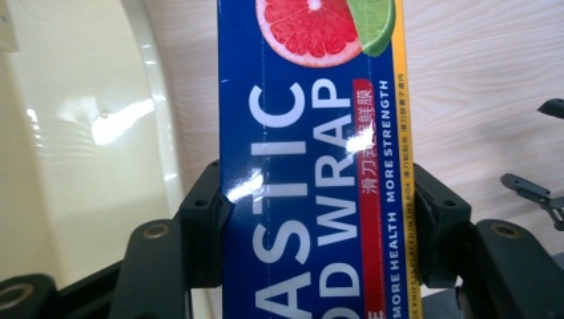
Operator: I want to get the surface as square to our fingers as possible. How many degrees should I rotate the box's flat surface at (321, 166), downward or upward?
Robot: Turn it 23 degrees down
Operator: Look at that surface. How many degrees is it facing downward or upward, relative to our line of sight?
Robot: 4 degrees up
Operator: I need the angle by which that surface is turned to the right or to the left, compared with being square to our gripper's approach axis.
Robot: 1 degree right
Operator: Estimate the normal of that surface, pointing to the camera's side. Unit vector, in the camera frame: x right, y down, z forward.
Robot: x=0.01, y=-0.10, z=-0.99
